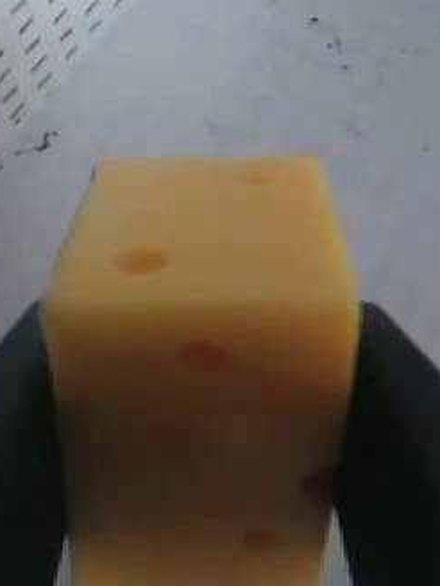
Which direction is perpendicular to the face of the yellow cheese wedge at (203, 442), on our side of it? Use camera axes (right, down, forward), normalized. x=0.05, y=0.59, z=-0.81
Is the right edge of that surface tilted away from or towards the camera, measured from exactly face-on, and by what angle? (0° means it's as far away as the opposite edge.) Away from the camera by 3°.
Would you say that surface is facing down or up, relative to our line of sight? Down.
